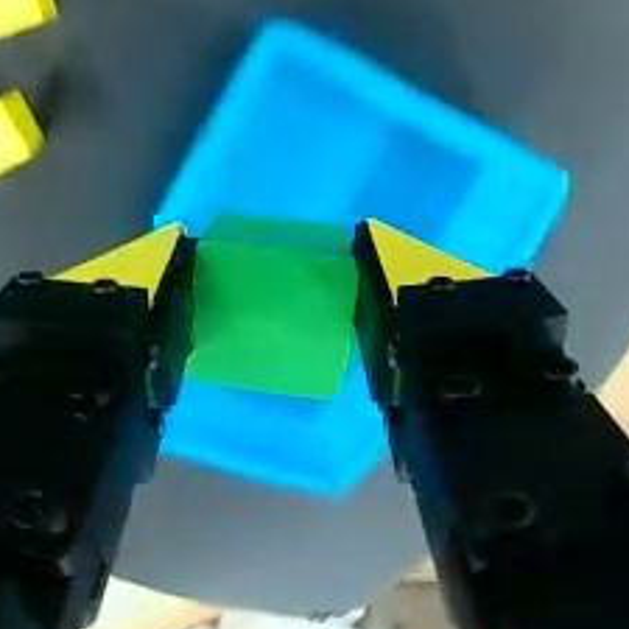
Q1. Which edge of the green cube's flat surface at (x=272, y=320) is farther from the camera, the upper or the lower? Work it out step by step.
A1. Normal (right, down, forward): (-0.03, 0.45, -0.89)
Result: lower

